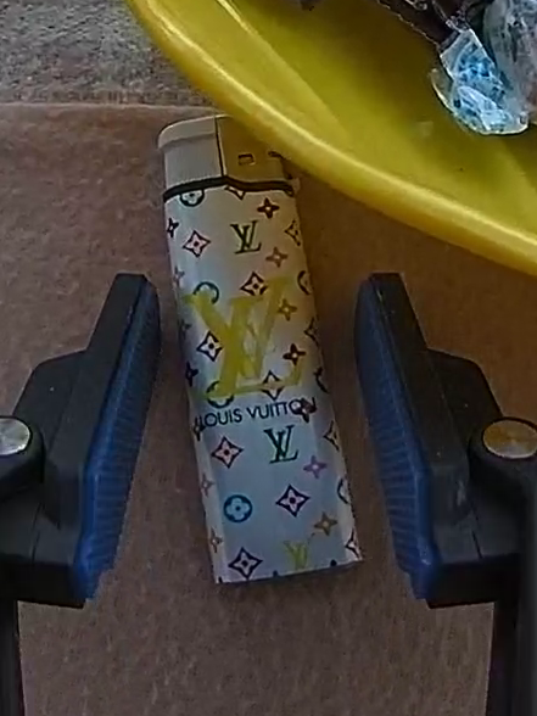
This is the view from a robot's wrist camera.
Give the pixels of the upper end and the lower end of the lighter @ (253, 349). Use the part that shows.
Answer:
(215, 117) and (294, 577)
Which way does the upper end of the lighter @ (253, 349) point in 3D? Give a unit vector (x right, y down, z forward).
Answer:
[-0.17, -0.96, 0.23]
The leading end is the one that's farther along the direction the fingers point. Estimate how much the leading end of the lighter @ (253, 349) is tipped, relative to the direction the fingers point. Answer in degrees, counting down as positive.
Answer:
-42
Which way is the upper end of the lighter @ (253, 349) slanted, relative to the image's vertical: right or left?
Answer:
left
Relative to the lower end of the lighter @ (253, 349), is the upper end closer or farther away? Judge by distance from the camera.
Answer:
farther away
